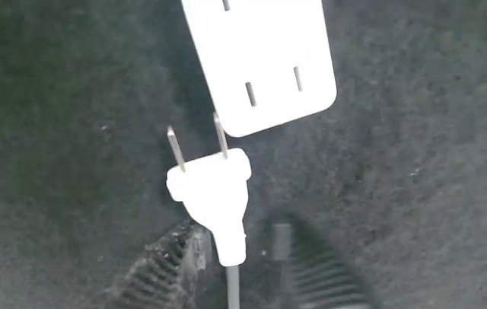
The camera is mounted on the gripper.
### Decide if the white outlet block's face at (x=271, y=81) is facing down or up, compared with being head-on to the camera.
down

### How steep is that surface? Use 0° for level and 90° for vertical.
9°

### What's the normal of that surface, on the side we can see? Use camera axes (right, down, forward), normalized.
x=-0.06, y=0.35, z=-0.93

